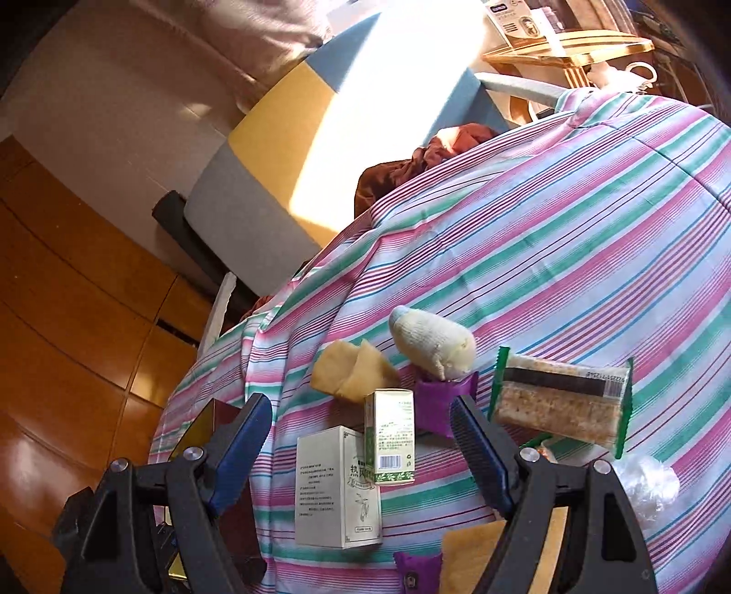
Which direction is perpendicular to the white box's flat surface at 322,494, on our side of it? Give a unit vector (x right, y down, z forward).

[-0.59, -0.56, -0.58]

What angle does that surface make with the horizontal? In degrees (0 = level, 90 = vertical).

2°

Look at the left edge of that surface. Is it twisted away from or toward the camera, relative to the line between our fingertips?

Away

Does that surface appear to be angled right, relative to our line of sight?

No

